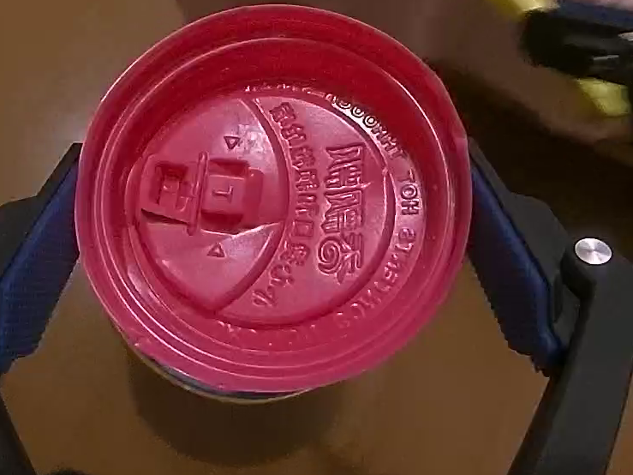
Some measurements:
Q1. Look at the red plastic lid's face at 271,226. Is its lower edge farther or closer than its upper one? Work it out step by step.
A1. Normal (right, down, forward): x=0.05, y=-0.22, z=-0.97
Result: Closer.

